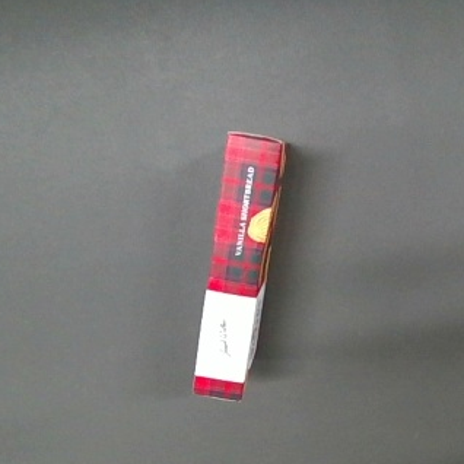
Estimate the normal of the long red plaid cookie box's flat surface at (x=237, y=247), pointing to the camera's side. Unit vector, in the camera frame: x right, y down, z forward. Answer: [-0.07, 0.12, -0.99]
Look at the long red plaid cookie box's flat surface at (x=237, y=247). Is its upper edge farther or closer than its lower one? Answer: Closer
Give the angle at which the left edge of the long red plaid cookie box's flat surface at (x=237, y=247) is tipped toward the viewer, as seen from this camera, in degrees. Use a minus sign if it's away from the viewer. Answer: -3
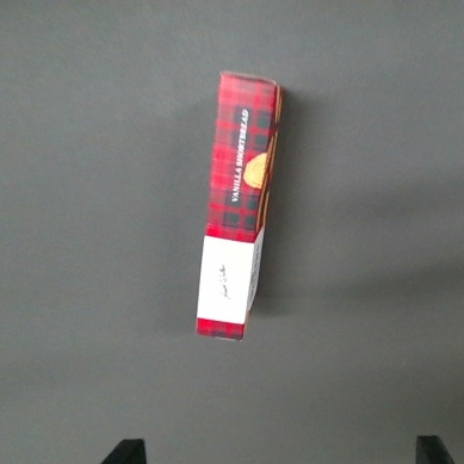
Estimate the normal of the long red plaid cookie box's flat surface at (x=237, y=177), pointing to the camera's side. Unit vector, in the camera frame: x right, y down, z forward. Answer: [-0.11, 0.25, -0.96]
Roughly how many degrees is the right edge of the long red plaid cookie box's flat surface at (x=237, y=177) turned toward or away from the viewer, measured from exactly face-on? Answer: 6 deg toward
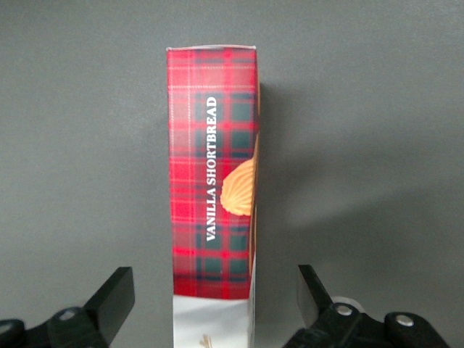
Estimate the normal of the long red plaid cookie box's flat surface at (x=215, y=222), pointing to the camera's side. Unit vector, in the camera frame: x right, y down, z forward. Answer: [-0.04, 0.14, -0.99]
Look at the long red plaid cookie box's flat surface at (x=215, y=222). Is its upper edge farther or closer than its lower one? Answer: Closer
